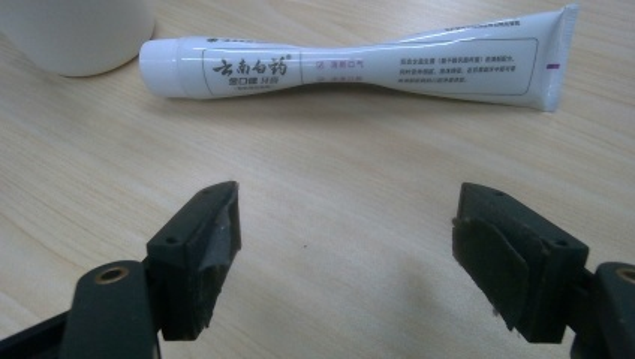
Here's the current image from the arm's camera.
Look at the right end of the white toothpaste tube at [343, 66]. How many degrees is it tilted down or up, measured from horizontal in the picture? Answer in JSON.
{"direction": "none", "degrees": 0}
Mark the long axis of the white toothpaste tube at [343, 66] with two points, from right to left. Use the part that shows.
[566, 65] and [139, 68]
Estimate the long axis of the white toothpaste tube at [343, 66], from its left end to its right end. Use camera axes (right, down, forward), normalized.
[1.00, 0.00, -0.02]
